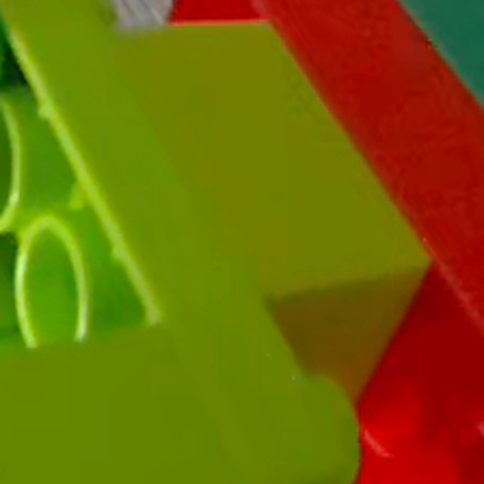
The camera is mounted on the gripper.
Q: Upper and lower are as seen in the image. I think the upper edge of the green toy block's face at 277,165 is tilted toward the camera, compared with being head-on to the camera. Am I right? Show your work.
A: Normal (right, down, forward): x=0.34, y=-0.63, z=-0.70
Result: no
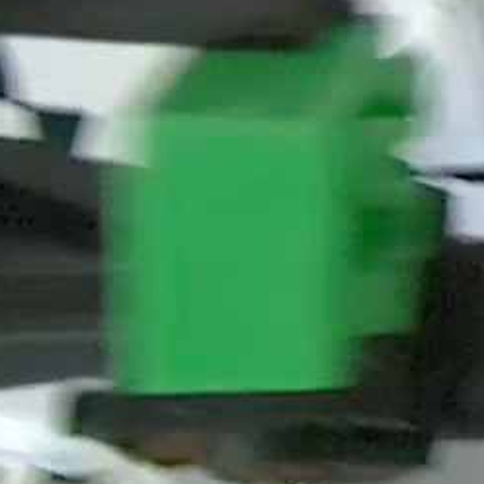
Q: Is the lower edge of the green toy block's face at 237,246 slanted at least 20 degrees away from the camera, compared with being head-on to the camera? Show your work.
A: Normal (right, down, forward): x=-0.28, y=0.46, z=-0.85
Result: yes
